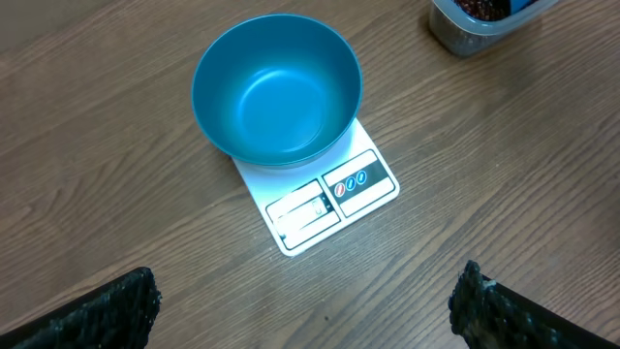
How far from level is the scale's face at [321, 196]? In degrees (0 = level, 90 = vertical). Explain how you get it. Normal (right, down, forward): [-0.02, -0.22, -0.97]
Up: [-0.05, -0.30, -0.95]
Result: 5°.
